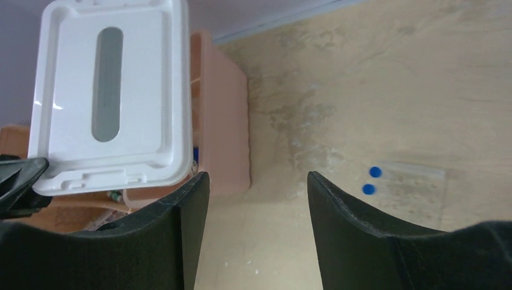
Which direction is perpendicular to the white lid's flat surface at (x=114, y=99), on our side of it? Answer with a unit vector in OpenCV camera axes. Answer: x=-0.08, y=-0.23, z=-0.97
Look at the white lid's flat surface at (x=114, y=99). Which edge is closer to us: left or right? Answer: The right edge
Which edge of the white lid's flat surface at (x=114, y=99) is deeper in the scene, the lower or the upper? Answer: The upper edge
